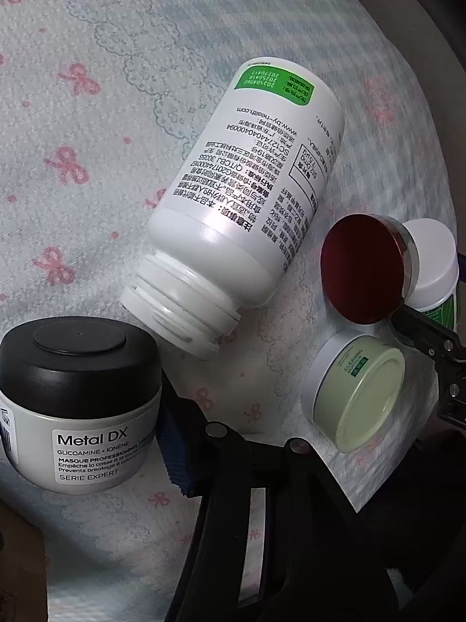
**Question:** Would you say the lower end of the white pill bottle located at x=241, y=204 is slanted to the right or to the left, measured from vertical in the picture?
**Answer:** Left.

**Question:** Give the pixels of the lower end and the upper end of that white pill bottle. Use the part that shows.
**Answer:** x=165, y=342 and x=294, y=62

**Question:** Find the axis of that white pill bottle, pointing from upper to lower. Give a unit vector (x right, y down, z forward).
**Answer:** x=-0.52, y=0.85, z=0.04

